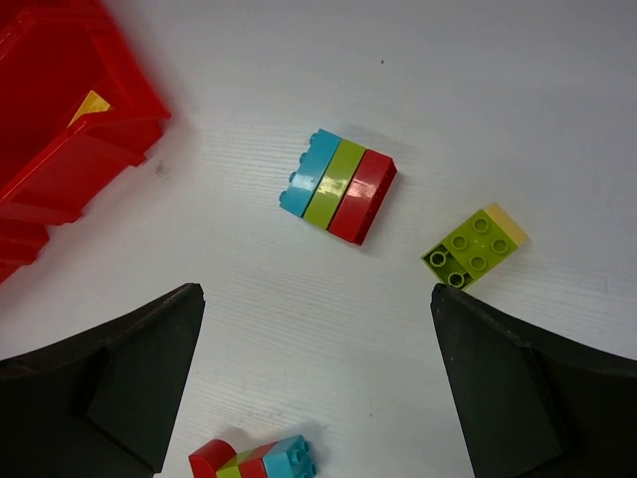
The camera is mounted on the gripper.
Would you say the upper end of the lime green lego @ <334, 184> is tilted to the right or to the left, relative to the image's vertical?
To the right
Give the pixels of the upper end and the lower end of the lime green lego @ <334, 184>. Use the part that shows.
<354, 142> and <313, 224>
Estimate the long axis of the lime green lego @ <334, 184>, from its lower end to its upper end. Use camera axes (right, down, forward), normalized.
x=0.45, y=-0.89, z=-0.05
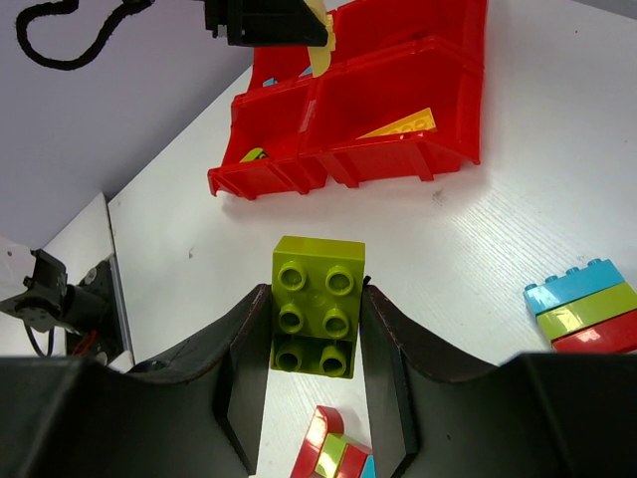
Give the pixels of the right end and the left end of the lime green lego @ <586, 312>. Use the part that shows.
<636, 293> and <542, 330>
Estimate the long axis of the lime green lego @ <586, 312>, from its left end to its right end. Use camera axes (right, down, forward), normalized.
x=0.84, y=-0.46, z=-0.28
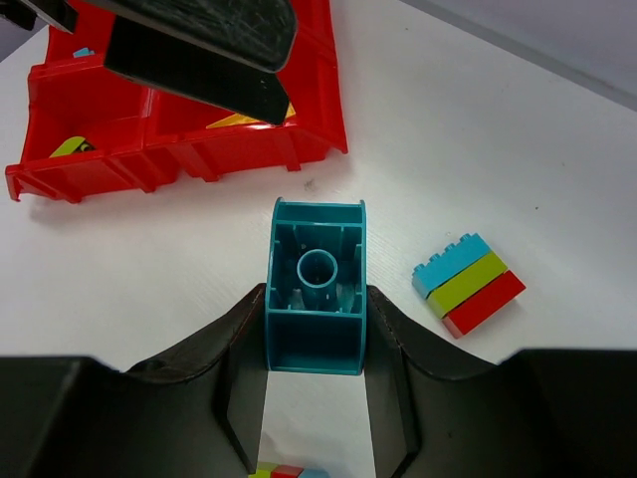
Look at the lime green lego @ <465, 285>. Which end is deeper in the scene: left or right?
The right end
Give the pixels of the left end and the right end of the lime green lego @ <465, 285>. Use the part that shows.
<431, 309> and <499, 259>
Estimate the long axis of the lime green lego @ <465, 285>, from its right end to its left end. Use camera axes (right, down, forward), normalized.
x=-0.82, y=0.56, z=-0.10
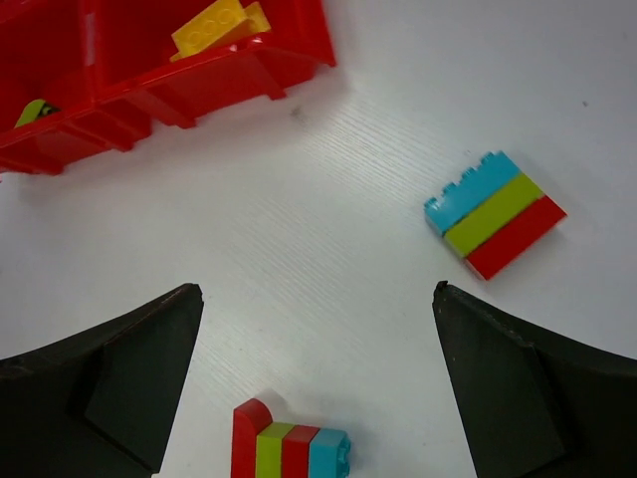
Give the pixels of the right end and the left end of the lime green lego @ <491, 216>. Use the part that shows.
<532, 181> and <453, 247>
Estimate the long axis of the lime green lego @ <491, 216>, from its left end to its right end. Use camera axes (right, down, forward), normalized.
x=0.75, y=-0.65, z=-0.12
